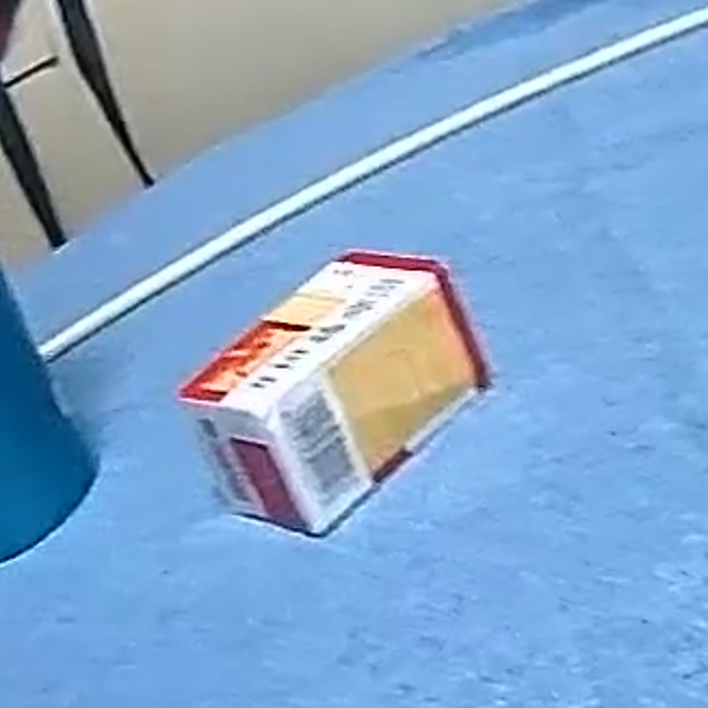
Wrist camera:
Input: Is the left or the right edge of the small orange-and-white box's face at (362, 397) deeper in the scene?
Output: Right
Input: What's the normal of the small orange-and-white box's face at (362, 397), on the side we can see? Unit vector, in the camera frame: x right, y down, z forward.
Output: x=0.65, y=0.08, z=-0.76
